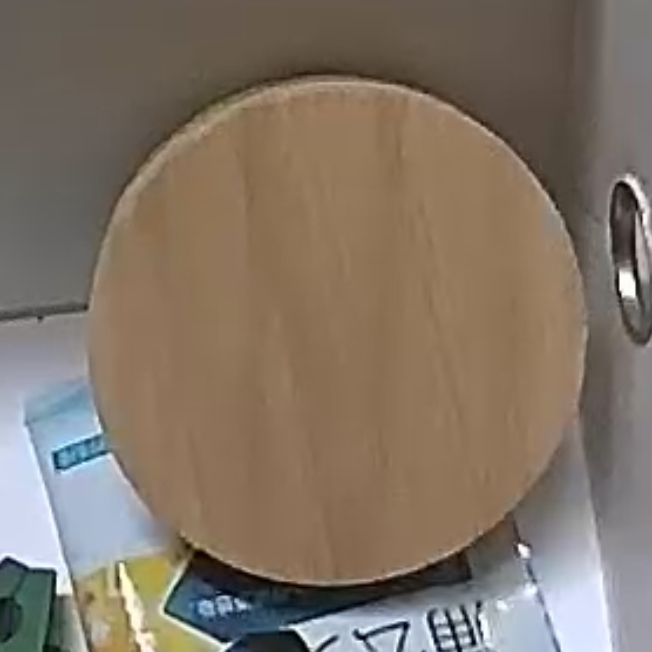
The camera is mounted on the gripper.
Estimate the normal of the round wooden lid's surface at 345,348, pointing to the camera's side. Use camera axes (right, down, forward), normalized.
x=0.00, y=0.18, z=-0.98
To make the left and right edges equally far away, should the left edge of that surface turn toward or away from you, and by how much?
0°
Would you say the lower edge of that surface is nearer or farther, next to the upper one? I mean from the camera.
farther
